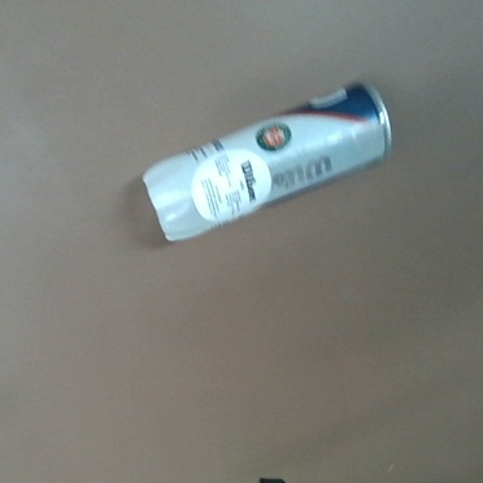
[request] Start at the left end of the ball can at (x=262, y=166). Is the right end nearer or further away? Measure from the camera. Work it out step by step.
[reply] Ends: right (x=387, y=112); left (x=153, y=212)
Axis, left to right (right, down, forward): (0.92, -0.38, 0.13)
Result: Further away.
